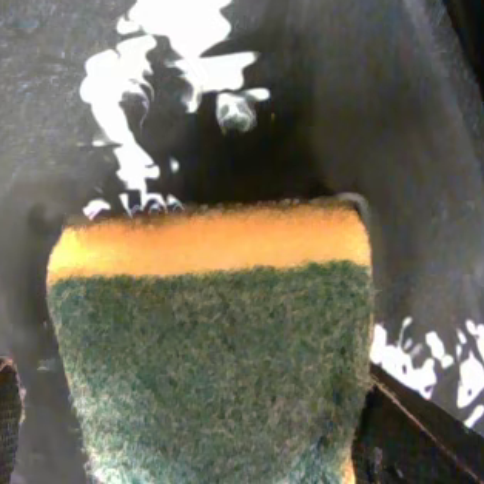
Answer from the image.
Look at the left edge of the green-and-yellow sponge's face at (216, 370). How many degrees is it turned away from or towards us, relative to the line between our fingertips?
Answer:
away by 4°
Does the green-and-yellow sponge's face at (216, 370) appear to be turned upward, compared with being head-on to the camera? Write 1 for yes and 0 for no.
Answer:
0
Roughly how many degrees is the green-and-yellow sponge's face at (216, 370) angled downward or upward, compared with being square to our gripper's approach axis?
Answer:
up by 13°
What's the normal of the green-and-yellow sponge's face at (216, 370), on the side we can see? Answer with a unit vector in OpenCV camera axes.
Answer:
x=0.05, y=0.27, z=-0.96
